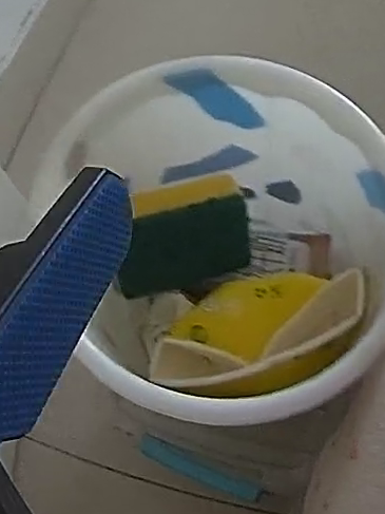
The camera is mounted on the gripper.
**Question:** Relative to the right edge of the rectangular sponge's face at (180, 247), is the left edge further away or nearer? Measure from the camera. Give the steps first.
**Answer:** Normal (right, down, forward): (0.22, 0.52, -0.82)
Result: Nearer

